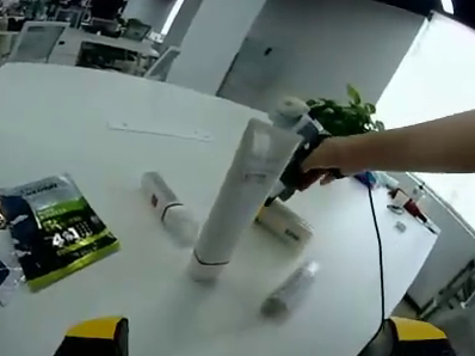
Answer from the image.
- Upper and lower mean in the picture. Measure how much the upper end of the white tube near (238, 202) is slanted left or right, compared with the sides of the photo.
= right by 28°
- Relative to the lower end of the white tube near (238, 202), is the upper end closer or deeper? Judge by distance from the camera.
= closer
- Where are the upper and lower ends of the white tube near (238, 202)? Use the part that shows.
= (280, 124) and (197, 280)
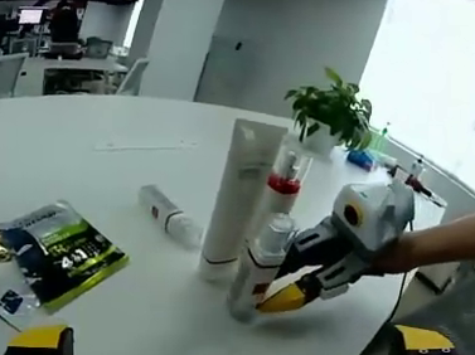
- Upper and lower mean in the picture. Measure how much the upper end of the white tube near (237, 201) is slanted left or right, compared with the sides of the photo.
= right by 17°
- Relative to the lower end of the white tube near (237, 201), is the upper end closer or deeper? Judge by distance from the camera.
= closer
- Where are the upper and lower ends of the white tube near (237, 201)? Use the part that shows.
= (262, 120) and (211, 281)
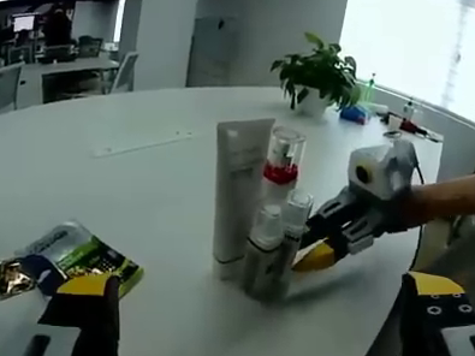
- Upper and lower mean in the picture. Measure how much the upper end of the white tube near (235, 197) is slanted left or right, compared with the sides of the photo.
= right by 7°
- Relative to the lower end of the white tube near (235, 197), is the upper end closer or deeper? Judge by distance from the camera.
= closer
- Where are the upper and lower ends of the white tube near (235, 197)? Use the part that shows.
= (246, 115) and (225, 279)
